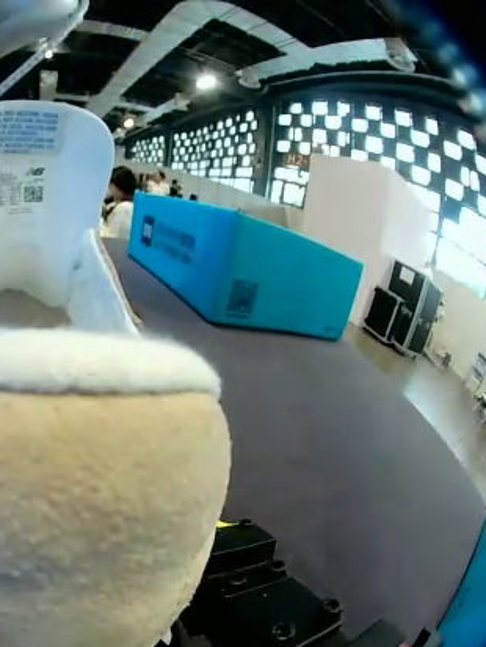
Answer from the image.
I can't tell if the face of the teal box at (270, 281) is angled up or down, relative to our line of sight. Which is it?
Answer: Down
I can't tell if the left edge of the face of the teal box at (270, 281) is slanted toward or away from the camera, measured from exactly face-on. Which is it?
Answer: Toward the camera
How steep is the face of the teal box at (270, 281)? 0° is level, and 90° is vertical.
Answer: 90°
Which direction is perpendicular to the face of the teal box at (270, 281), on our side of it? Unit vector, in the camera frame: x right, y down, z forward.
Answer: (0.55, 0.43, -0.72)
